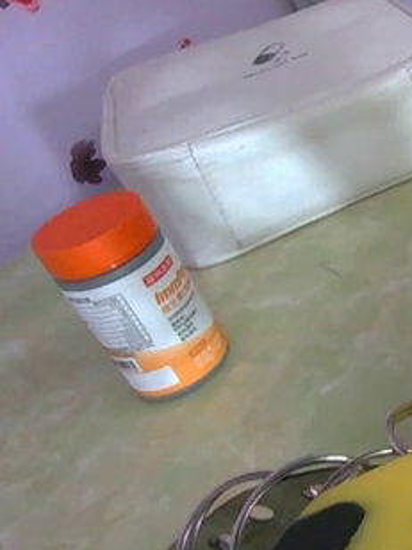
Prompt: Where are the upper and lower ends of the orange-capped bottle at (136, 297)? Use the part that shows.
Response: (72, 206) and (197, 384)

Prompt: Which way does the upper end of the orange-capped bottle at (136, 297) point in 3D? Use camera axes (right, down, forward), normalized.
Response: [-0.45, -0.77, -0.44]

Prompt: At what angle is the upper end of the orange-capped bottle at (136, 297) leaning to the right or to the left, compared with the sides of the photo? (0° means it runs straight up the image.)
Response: left by 35°

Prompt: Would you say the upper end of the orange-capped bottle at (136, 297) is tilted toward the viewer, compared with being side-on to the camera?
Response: yes

